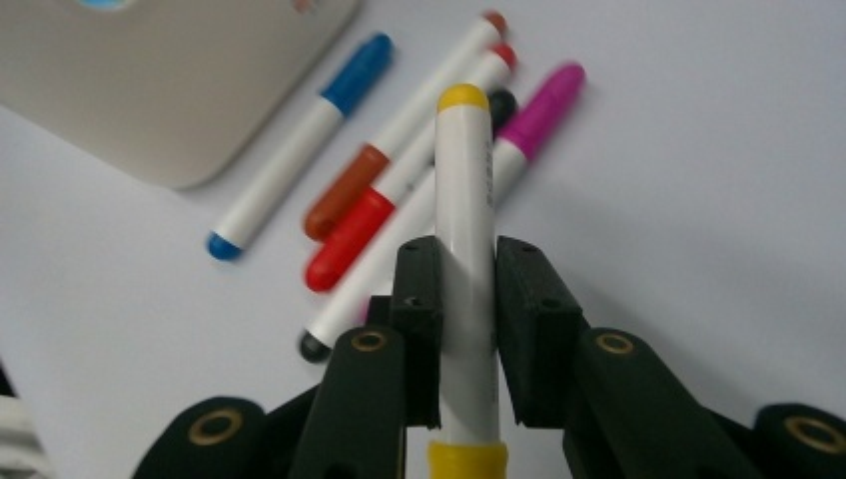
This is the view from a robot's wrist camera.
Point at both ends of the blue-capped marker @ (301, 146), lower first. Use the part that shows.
(215, 257) and (387, 36)
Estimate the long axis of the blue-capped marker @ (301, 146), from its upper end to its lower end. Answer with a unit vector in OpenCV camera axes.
[-0.56, 0.81, -0.17]
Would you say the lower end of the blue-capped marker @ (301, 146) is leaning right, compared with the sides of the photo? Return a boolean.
False
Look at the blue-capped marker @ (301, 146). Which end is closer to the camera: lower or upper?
The lower end
